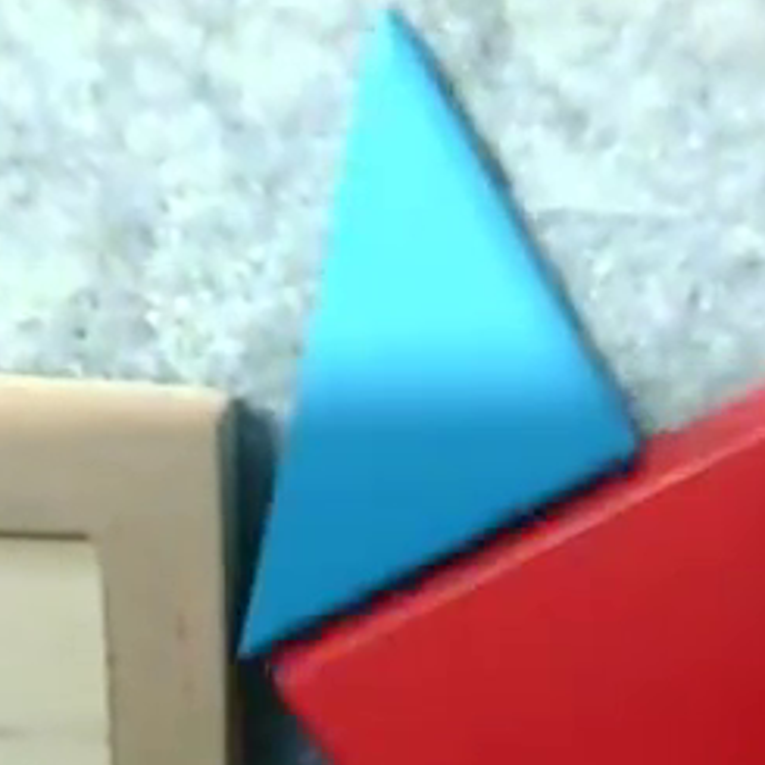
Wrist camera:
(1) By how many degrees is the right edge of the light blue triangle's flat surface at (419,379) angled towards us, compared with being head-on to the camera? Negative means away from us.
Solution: 7
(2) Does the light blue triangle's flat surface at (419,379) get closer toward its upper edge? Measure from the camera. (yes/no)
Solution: Yes.
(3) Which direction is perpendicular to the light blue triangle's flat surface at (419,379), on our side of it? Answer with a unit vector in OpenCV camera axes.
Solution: x=-0.15, y=0.19, z=-0.97
